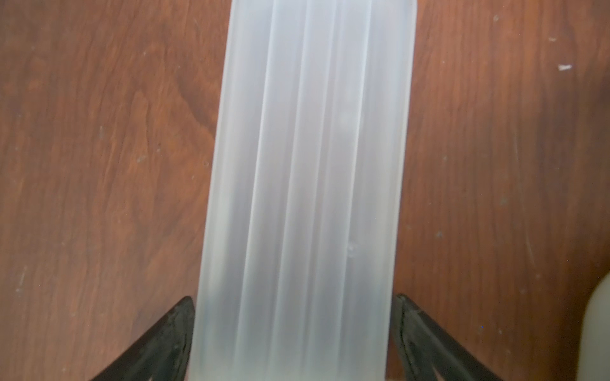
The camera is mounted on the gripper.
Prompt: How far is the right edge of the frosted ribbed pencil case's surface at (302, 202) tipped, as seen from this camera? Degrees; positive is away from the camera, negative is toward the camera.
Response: 0

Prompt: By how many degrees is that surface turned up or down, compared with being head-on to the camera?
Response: 0°.

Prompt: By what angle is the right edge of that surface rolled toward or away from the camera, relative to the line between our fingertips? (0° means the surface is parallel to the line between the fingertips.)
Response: Toward by 2°.

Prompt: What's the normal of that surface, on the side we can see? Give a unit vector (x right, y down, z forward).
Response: [0.01, -0.05, -1.00]

